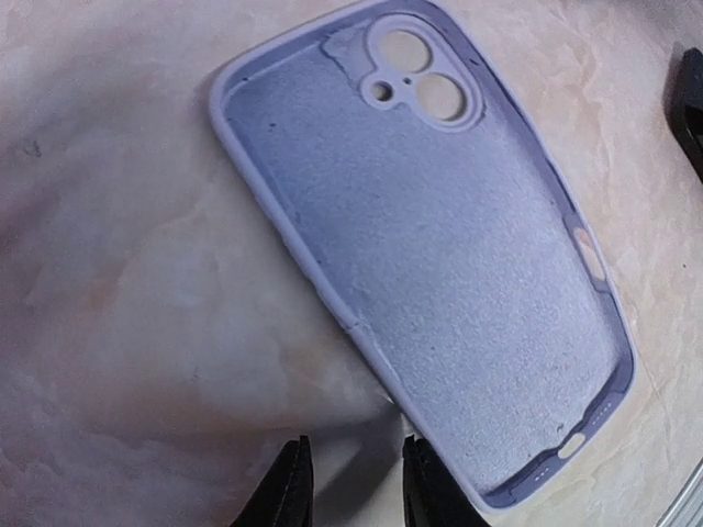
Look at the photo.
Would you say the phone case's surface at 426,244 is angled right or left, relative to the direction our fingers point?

Right

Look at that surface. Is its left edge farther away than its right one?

No

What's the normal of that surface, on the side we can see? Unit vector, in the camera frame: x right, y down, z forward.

(0.19, -0.02, -0.98)

